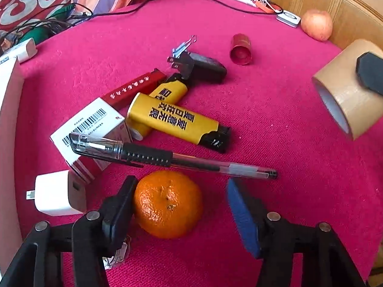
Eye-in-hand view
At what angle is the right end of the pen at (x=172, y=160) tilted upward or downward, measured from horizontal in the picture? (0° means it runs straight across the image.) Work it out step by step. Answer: Ends: right (x=277, y=174); left (x=68, y=141)
Result: downward by 9 degrees
